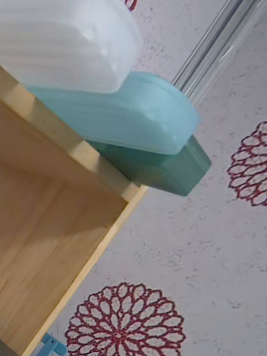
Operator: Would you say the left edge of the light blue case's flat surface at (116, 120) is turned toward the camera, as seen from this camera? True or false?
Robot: false
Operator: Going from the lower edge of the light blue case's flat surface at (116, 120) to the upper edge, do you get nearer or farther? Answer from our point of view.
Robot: nearer
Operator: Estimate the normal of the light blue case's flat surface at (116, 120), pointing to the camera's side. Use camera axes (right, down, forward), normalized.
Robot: [-0.46, 0.86, -0.23]
